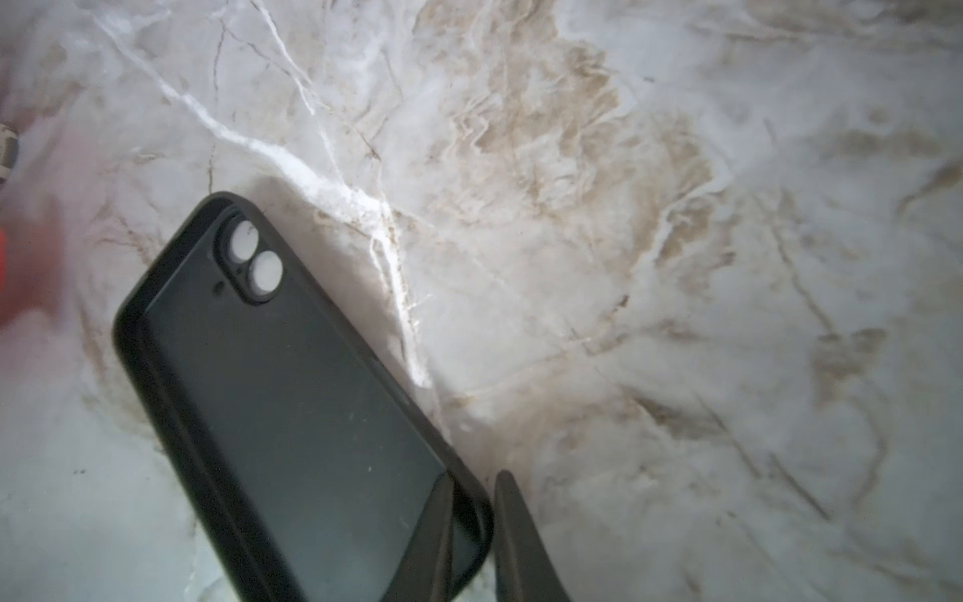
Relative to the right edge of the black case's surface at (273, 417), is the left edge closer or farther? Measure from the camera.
farther
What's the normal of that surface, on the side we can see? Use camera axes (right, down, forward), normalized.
(-0.23, -0.15, -0.96)
